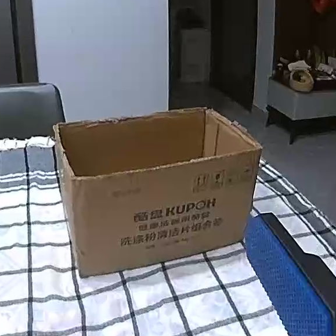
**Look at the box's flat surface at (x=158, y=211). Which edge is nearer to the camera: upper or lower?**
upper

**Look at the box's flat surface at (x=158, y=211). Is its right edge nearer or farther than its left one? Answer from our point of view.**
farther

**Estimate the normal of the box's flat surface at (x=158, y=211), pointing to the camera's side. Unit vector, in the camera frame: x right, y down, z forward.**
x=0.36, y=0.49, z=-0.79

